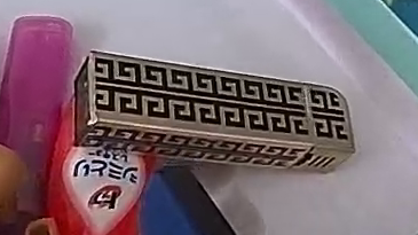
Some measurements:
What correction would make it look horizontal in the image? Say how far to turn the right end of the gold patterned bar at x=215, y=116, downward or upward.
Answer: Turn it up by 8 deg.
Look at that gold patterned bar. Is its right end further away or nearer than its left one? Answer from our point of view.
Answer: Further away.
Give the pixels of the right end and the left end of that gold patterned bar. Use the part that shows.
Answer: x=356, y=133 and x=73, y=95
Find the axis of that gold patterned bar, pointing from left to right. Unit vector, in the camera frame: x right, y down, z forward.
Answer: x=0.89, y=0.13, z=0.44
